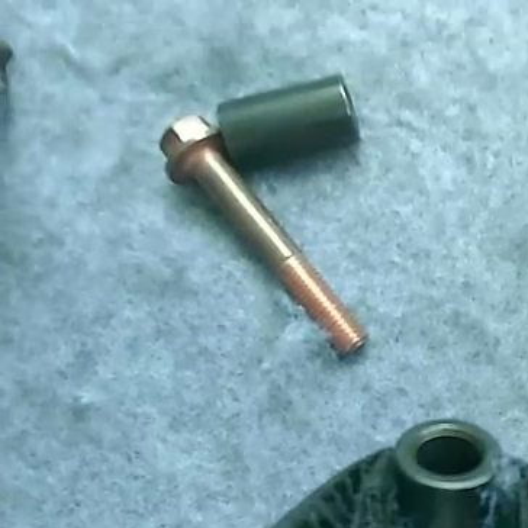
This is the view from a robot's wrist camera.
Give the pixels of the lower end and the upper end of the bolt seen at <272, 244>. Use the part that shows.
<360, 348> and <171, 125>
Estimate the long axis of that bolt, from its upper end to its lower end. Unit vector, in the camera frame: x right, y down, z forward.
x=0.60, y=0.75, z=-0.27
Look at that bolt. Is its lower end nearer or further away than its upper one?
Nearer
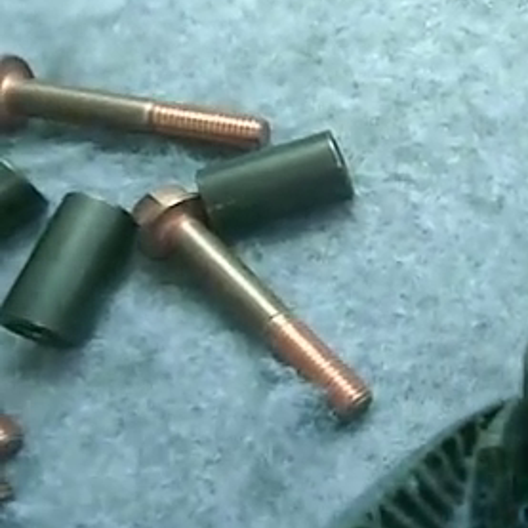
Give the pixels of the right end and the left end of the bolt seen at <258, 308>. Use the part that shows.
<365, 410> and <142, 197>
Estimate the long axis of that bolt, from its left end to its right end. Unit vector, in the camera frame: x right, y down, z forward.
x=0.62, y=0.64, z=-0.45
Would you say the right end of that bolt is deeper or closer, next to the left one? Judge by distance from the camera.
Closer
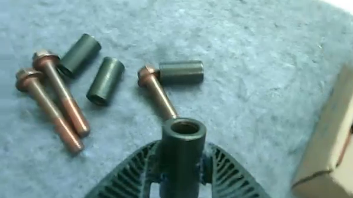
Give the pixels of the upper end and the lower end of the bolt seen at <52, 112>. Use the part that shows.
<21, 69> and <80, 151>
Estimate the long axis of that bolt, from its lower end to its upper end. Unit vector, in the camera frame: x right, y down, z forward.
x=-0.63, y=-0.73, z=0.26
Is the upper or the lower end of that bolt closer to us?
Lower
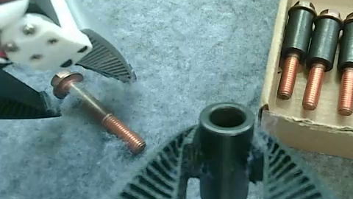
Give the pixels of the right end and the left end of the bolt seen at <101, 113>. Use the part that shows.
<143, 149> and <56, 74>
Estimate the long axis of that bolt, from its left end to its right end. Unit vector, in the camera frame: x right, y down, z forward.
x=0.73, y=0.59, z=-0.36
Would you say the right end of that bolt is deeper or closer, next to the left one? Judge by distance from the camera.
Closer
